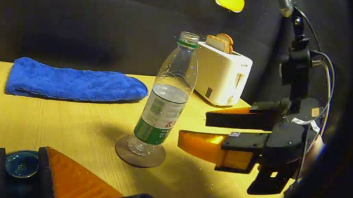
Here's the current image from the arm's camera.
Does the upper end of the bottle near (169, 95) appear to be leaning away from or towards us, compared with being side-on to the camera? towards us
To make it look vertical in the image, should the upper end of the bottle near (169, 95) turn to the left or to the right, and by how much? turn it to the left by 22°
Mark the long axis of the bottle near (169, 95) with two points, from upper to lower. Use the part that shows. (188, 32) and (138, 155)
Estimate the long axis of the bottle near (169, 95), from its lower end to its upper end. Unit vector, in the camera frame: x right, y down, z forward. x=0.34, y=-0.89, z=-0.30
